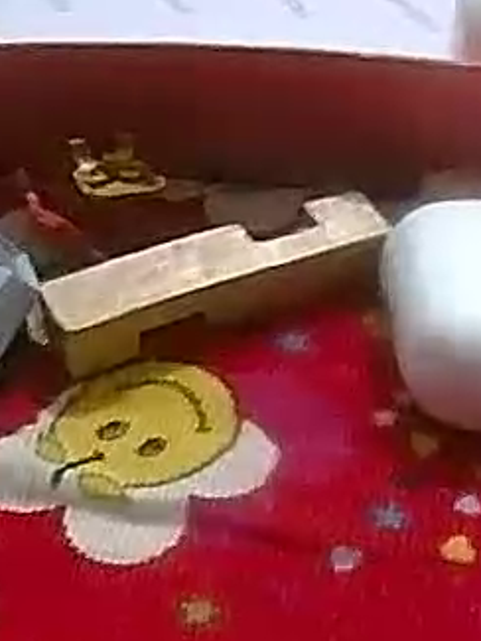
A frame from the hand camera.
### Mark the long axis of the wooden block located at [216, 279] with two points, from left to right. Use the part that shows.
[46, 329] and [389, 236]

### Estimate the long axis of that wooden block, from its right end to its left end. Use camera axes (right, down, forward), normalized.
x=-0.91, y=0.27, z=-0.31

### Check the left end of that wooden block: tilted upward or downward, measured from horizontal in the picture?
Downward.

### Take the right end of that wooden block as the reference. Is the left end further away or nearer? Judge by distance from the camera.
Nearer.

